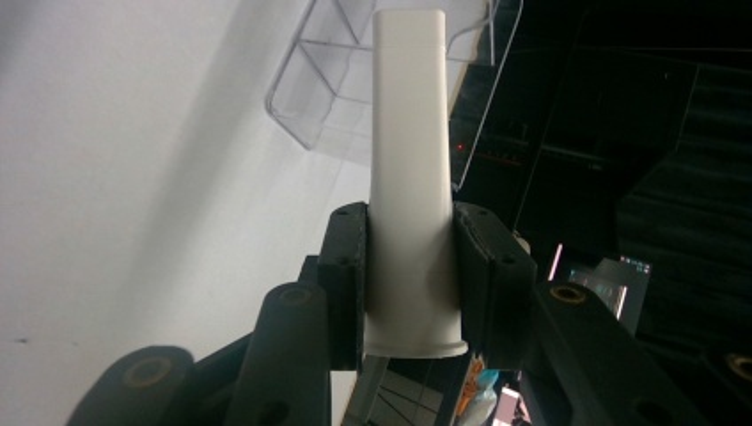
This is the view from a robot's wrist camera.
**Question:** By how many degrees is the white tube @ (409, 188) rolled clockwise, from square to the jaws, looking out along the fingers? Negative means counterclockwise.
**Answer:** 0

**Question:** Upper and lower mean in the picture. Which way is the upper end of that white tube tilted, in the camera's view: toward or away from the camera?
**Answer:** away from the camera

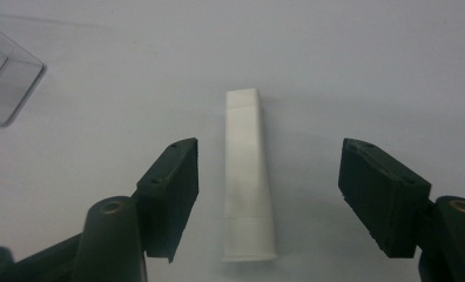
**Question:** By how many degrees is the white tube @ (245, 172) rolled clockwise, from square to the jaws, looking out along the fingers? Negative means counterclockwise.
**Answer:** -3

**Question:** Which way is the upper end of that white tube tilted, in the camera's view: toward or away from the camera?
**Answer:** away from the camera

